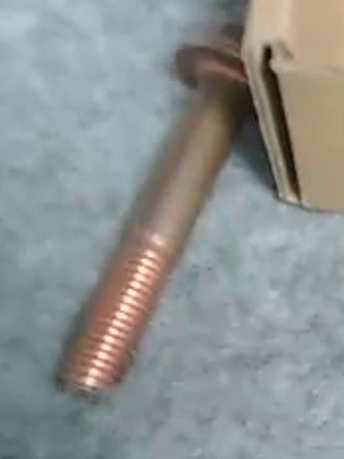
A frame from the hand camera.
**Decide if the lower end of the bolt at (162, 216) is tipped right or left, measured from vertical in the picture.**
left

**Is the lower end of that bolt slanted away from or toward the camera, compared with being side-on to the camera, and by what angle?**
toward by 23°

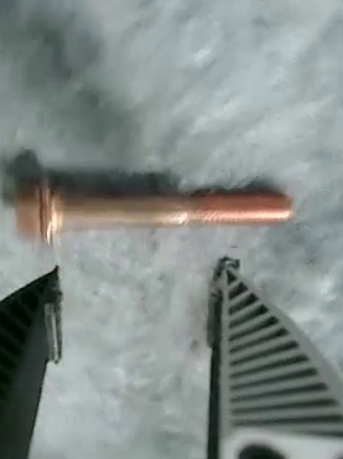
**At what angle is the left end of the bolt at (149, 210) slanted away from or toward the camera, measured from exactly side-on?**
toward by 1°

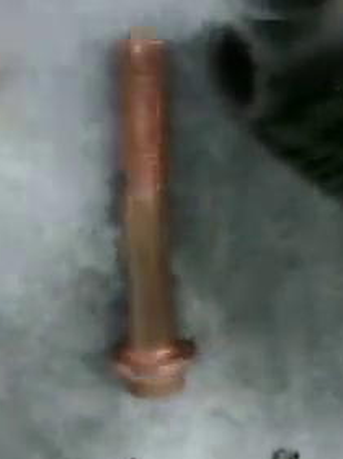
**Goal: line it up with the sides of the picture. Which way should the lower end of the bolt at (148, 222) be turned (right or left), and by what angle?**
turn it left by 2°

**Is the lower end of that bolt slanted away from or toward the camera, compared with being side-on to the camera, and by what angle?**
away by 16°

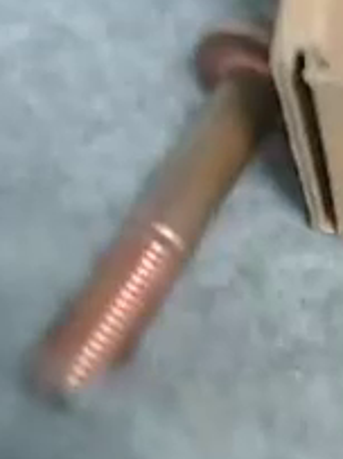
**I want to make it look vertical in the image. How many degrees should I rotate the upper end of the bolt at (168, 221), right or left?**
turn it left by 32°

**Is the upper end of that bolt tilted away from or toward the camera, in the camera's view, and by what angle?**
away by 20°

